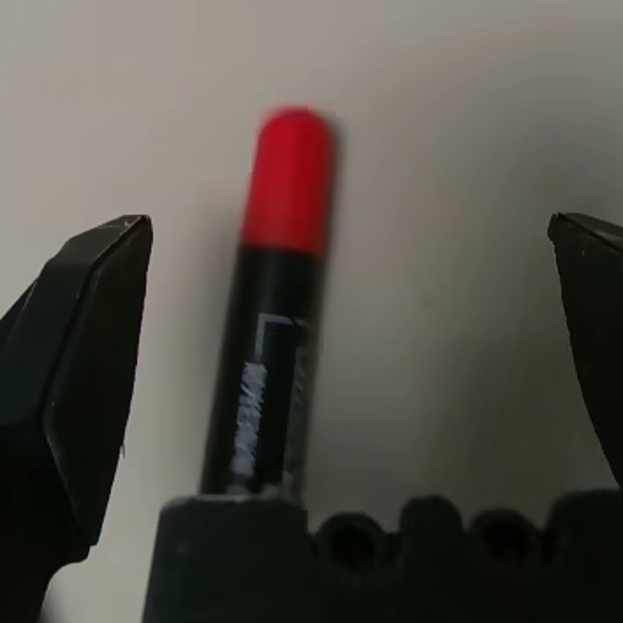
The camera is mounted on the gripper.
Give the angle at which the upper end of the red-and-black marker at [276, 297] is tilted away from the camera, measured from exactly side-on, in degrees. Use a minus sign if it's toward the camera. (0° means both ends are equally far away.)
6
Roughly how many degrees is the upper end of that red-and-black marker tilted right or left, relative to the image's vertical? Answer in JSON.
{"direction": "right", "degrees": 8}
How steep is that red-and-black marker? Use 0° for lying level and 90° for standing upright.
1°
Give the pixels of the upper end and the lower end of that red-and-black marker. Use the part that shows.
[302, 109] and [247, 498]
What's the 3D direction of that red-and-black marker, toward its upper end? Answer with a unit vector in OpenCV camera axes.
(0.13, -0.99, 0.08)
